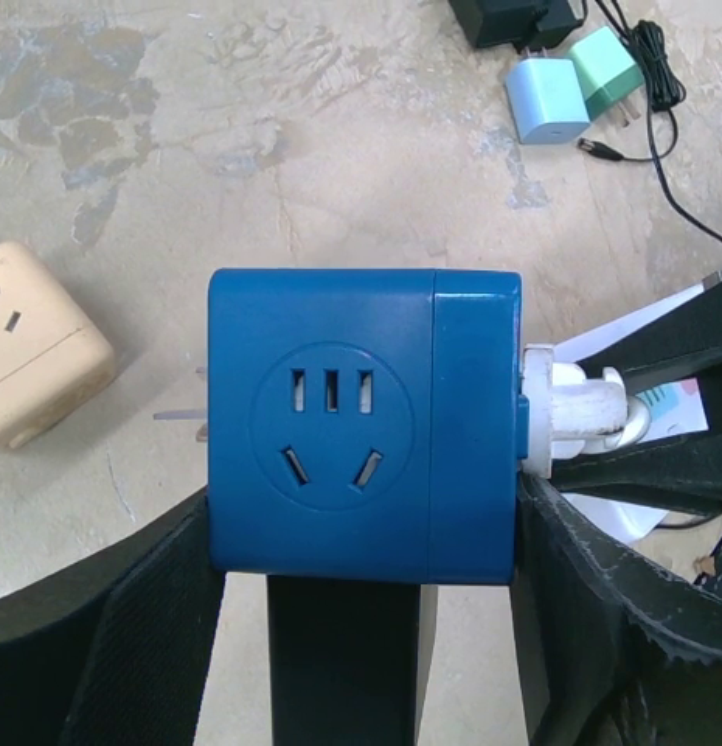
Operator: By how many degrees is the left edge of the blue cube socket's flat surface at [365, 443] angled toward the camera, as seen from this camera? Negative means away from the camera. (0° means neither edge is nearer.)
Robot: -9
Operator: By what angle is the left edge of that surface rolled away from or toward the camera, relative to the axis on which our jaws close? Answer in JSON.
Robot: {"direction": "away", "degrees": 6}
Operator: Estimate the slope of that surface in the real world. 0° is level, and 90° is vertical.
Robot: 31 deg
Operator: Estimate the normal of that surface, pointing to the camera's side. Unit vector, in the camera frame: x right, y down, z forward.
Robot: x=-0.17, y=0.02, z=-0.99
